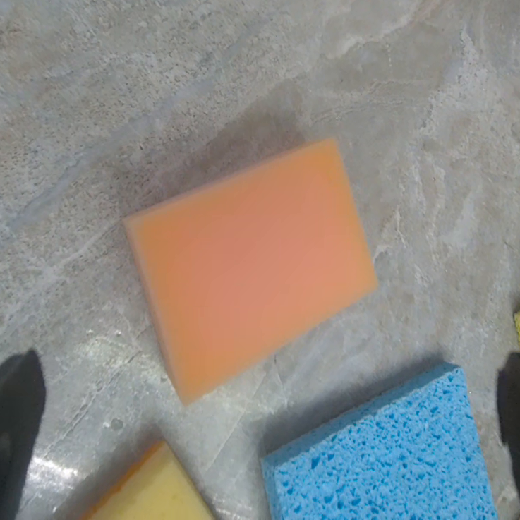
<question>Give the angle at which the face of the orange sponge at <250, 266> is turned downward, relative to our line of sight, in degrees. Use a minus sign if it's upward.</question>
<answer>8</answer>
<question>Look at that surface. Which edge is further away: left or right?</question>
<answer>right</answer>
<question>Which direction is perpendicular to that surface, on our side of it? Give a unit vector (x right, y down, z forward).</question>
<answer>[0.38, 0.12, -0.92]</answer>
